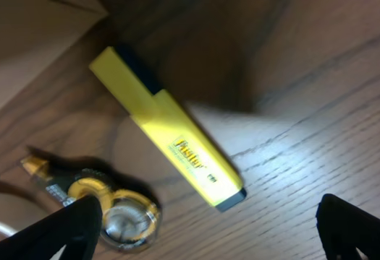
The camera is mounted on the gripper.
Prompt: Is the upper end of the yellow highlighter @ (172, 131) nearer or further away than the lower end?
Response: nearer

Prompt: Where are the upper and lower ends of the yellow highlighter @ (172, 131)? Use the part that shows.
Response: (102, 51) and (237, 204)

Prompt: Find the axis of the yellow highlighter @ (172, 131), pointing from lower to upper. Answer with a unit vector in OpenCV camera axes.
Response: x=-0.64, y=-0.75, z=-0.19

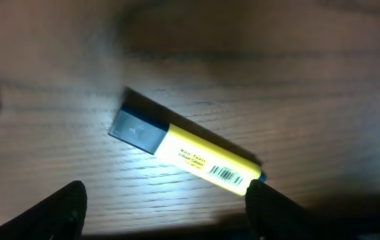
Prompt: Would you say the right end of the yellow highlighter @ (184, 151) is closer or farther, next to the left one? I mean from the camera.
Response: farther

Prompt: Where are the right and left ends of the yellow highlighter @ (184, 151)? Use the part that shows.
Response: (261, 186) and (114, 120)

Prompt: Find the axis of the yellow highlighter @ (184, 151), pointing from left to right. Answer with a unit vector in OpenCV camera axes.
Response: x=0.85, y=0.42, z=0.31

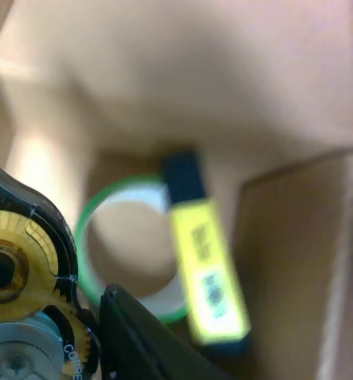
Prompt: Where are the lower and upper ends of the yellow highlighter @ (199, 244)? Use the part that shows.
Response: (224, 345) and (177, 154)

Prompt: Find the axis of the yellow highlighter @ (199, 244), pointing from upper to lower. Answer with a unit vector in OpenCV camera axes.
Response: x=0.21, y=0.97, z=-0.11

